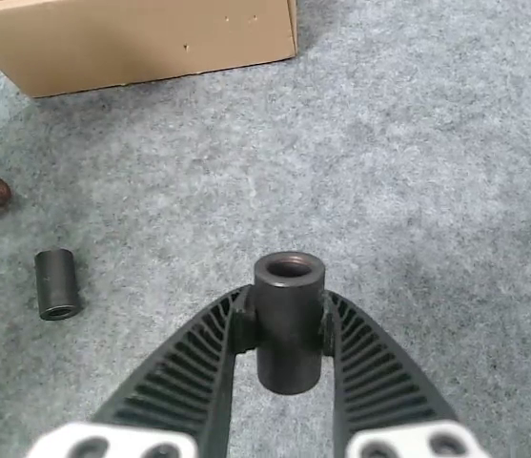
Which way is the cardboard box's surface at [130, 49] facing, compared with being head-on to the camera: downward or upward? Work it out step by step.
Normal (right, down, forward): (0.08, 0.91, -0.42)
Result: downward
